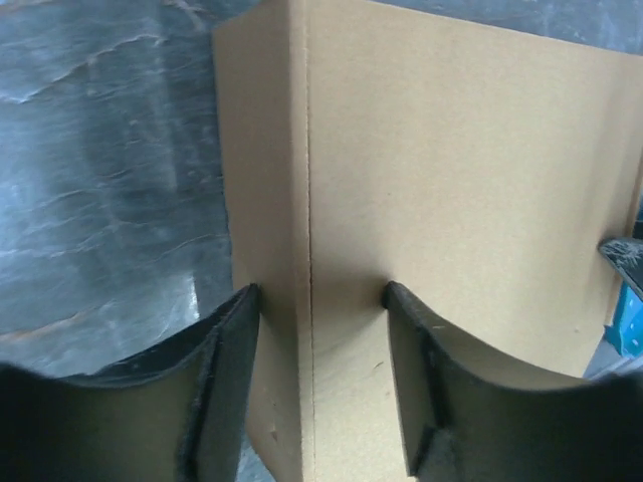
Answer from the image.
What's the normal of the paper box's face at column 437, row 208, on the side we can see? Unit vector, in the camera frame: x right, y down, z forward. x=0.56, y=0.25, z=-0.79
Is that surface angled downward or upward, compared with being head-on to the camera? down
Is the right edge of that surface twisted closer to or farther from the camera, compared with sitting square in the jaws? farther
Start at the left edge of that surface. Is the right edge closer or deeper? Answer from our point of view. deeper
